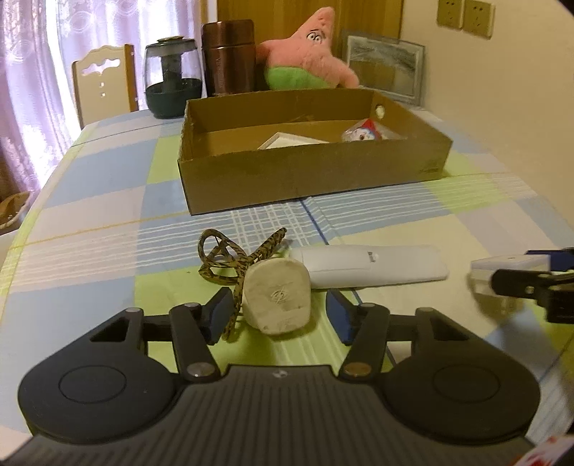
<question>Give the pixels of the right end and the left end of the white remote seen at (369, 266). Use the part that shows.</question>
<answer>(448, 264) and (289, 265)</answer>
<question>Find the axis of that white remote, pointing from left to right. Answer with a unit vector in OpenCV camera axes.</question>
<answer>(0.99, 0.04, 0.14)</answer>
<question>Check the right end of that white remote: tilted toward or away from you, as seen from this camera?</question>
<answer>Away from me</answer>
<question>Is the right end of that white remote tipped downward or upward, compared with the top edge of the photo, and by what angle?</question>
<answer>0 deg</answer>
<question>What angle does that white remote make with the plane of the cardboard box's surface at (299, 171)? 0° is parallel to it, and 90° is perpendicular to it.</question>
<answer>12 deg</answer>
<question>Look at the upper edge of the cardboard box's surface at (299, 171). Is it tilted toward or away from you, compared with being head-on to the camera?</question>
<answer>Toward me</answer>
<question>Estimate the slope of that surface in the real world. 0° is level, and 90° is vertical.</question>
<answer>90 deg</answer>
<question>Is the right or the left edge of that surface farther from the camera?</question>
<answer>The right edge</answer>
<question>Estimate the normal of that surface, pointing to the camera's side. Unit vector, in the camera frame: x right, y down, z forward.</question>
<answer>(0.28, 0.69, -0.67)</answer>
